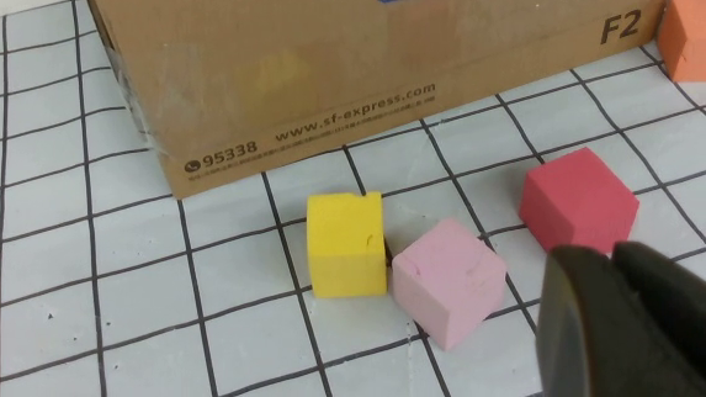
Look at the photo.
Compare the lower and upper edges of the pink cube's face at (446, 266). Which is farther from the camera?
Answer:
upper
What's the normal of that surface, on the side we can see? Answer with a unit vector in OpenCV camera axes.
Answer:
(-0.05, -0.60, -0.80)
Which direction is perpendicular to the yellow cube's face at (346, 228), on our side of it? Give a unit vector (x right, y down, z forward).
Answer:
(-0.04, -0.60, -0.80)
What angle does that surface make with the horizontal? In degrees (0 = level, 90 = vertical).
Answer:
1°
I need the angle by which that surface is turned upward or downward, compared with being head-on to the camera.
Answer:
up by 34°
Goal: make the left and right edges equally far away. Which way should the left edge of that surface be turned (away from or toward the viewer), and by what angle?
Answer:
turn it toward the viewer by 3°
